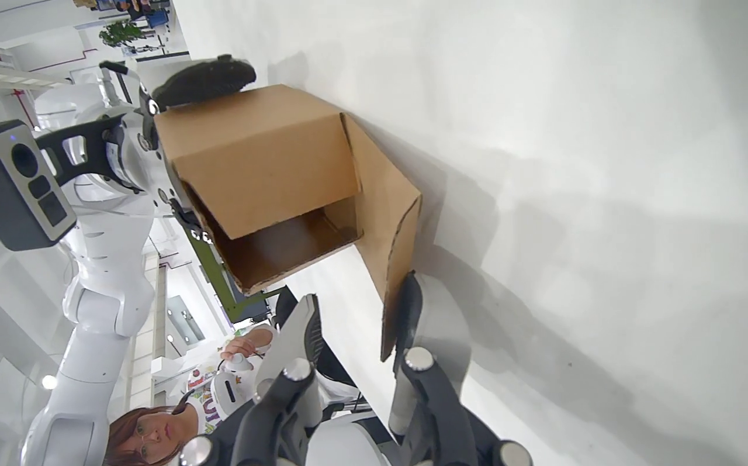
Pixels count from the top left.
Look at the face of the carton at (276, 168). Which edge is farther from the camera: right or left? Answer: Right
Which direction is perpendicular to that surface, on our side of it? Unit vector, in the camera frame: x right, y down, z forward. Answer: (0.53, 0.28, -0.80)
